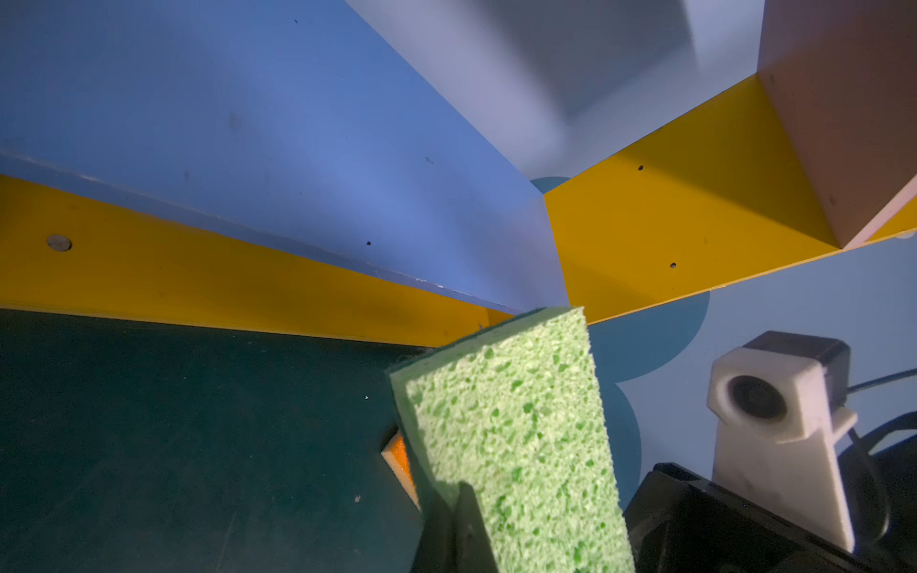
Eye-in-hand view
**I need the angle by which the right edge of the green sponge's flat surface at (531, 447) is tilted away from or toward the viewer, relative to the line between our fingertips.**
27 deg away

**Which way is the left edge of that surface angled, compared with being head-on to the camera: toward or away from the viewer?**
toward

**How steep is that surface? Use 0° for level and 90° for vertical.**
28 deg

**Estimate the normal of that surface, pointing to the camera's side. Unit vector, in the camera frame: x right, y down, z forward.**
(0.48, -0.11, -0.87)

